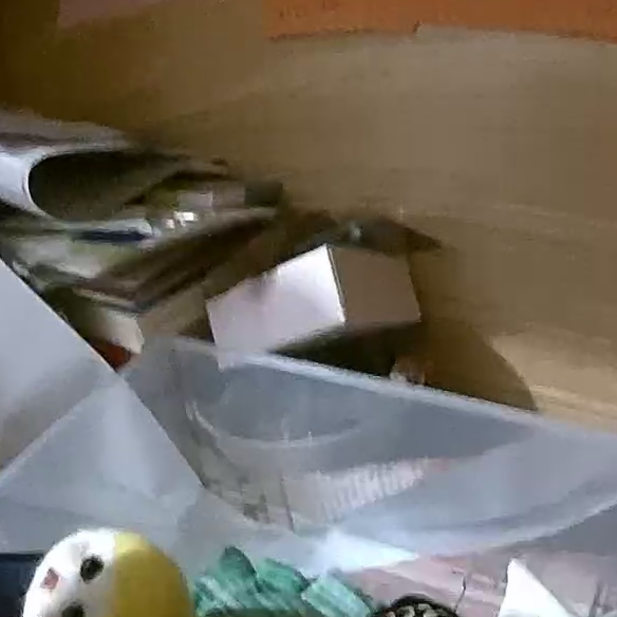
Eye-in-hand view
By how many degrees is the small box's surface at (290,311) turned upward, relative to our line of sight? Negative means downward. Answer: -5
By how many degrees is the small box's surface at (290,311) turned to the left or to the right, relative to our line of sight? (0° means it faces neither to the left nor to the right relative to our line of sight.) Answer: 35° to the left
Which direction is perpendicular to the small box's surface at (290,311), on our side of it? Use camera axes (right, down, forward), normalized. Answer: [-0.55, 0.06, -0.83]
